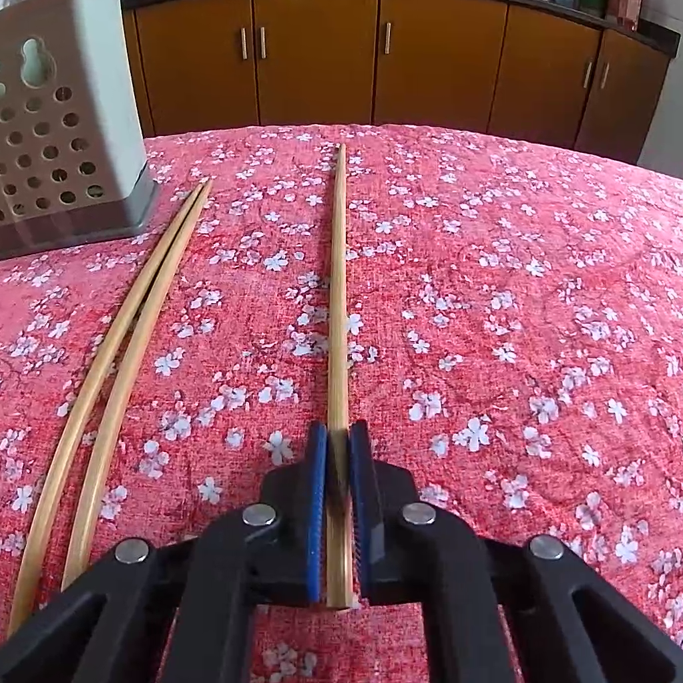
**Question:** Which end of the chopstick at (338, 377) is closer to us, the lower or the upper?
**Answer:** the lower end

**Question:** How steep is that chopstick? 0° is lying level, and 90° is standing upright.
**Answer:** 1 degree

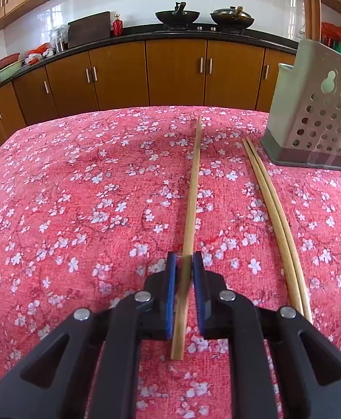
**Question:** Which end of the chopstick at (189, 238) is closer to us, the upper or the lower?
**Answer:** the lower end

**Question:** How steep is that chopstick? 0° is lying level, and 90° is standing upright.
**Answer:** 0 degrees

